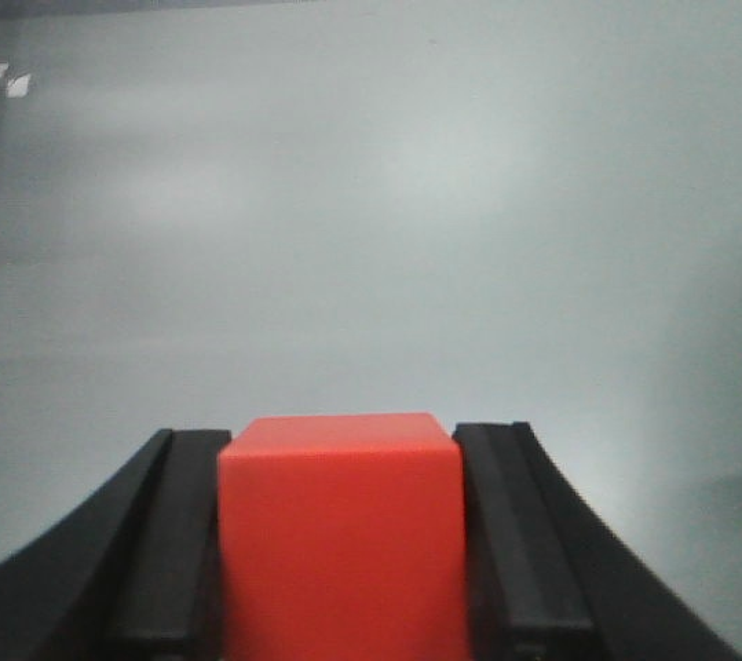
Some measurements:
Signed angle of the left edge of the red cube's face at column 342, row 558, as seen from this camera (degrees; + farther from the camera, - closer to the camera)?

-2

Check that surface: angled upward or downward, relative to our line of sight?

down

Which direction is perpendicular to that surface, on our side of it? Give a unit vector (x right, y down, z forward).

[0.08, 0.09, -0.99]

